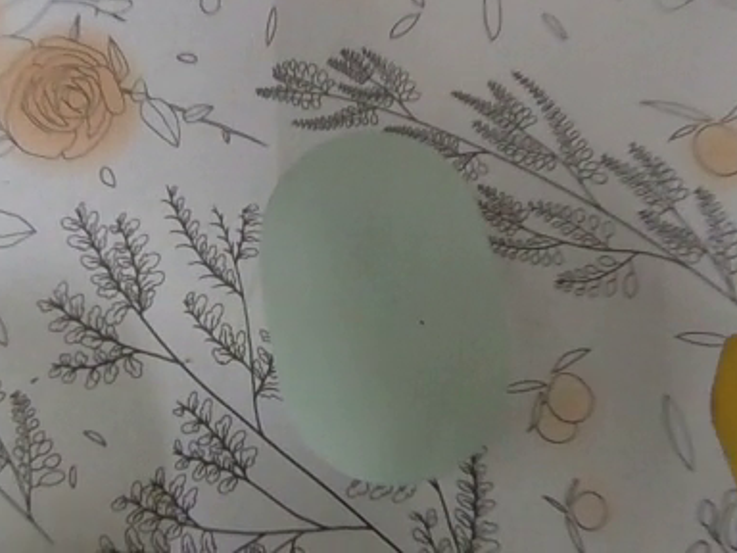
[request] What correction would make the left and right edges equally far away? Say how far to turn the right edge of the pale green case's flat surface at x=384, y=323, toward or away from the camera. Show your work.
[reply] Normal (right, down, forward): [0.04, 0.05, -1.00]
Result: turn it 3 degrees toward the camera
